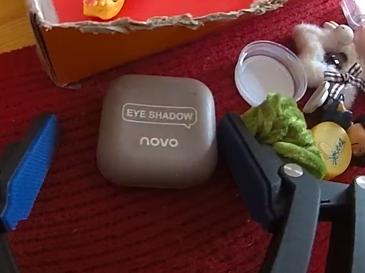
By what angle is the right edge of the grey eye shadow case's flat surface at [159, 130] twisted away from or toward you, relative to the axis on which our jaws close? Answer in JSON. {"direction": "toward", "degrees": 1}
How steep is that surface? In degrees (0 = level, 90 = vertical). 3°.
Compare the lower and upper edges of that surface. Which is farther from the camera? Upper.
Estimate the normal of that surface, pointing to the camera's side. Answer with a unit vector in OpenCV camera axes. (0.14, -0.28, -0.95)
